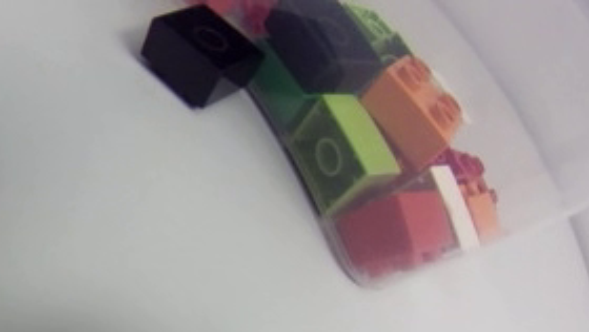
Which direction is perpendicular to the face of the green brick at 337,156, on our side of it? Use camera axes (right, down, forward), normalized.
x=-0.73, y=0.12, z=-0.68
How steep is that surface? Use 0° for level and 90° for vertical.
87°
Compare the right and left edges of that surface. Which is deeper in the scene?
the left edge
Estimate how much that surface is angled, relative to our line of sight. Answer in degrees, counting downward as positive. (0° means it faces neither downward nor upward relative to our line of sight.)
7
